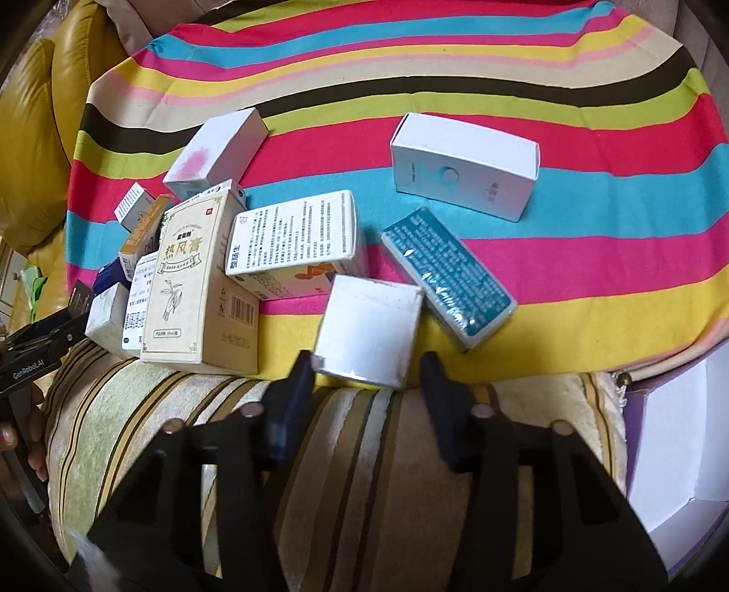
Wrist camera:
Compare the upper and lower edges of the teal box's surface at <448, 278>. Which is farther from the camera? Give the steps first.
Normal (right, down, forward): x=-0.19, y=-0.28, z=-0.94
Result: the upper edge
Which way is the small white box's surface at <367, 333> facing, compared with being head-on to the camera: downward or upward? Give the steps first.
Normal (right, down, forward): x=-0.12, y=-0.38, z=-0.92
Result: upward
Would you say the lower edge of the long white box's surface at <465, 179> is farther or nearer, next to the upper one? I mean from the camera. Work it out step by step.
Normal (right, down, forward): x=-0.37, y=0.88, z=-0.29
Result: farther
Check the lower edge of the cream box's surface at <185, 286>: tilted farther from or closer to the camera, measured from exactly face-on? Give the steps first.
Normal (right, down, forward): x=-0.16, y=-0.33, z=-0.93
Result: closer to the camera
